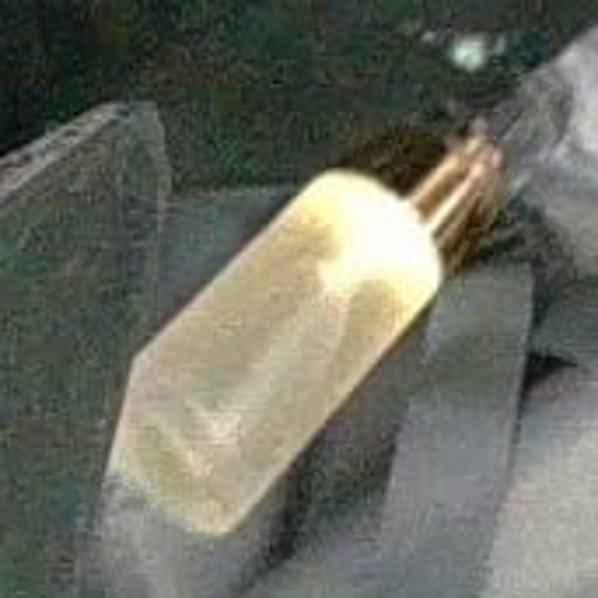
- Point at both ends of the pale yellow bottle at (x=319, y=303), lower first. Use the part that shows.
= (x=144, y=492) and (x=479, y=129)
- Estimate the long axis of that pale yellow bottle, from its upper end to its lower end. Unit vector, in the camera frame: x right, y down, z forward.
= [-0.64, 0.68, -0.37]
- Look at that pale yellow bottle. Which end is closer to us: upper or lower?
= lower
